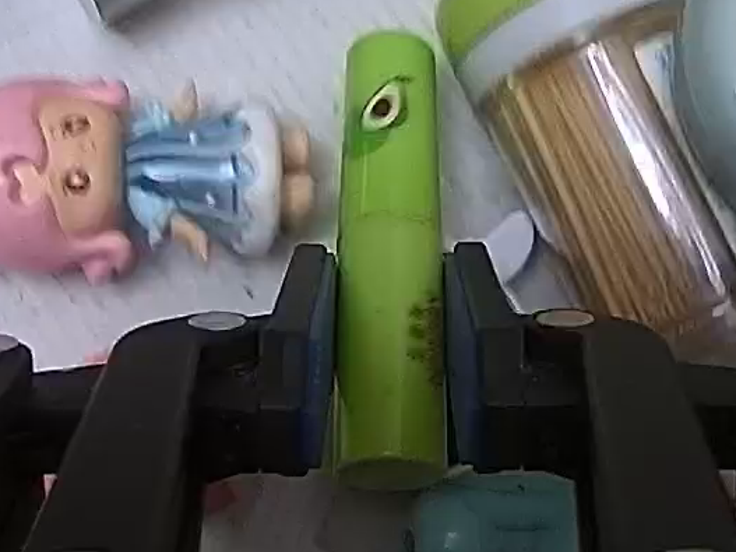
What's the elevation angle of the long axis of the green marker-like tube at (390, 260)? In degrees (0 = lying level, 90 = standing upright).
20 degrees.
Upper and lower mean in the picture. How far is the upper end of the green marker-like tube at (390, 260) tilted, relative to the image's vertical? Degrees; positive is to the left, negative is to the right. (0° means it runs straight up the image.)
1
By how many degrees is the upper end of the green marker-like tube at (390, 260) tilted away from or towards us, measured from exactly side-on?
34 degrees away from us.
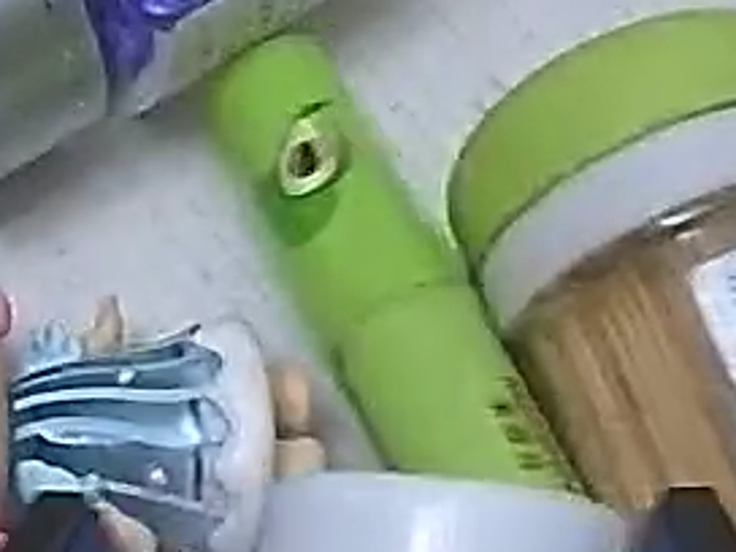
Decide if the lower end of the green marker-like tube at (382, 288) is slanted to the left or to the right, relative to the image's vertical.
To the right.
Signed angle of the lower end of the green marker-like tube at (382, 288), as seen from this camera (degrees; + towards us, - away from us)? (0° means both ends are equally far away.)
32
